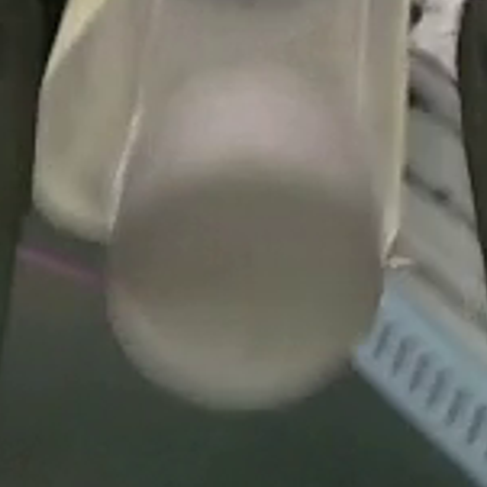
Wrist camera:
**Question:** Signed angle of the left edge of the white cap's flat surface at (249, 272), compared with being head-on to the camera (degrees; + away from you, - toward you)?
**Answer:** -2

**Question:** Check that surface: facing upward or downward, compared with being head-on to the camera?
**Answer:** down

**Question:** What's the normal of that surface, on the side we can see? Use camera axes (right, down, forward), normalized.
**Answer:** (0.03, 0.48, -0.88)

